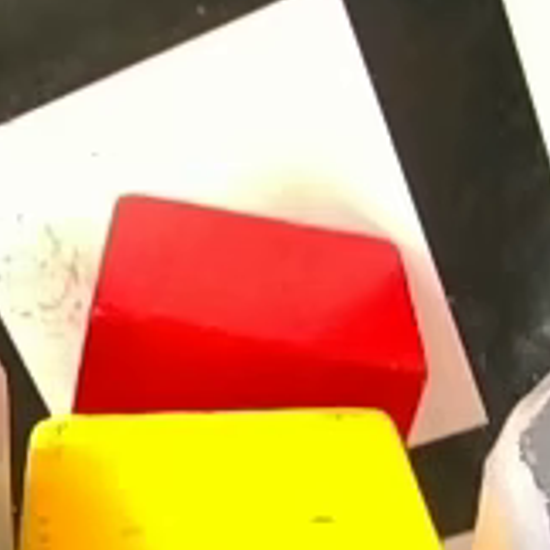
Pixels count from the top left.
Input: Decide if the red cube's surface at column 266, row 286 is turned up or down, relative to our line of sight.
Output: Up.
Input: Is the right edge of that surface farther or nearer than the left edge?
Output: Farther.
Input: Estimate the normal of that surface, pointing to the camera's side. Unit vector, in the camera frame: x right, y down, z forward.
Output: [0.19, -0.89, -0.42]
